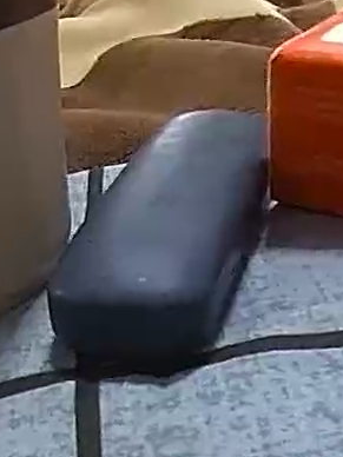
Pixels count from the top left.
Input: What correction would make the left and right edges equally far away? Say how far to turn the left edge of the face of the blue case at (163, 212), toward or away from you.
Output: turn it 1° toward me
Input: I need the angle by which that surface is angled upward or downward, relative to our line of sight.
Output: 59° upward
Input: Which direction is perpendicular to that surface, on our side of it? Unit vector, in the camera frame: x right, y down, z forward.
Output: [-0.01, -0.84, -0.54]
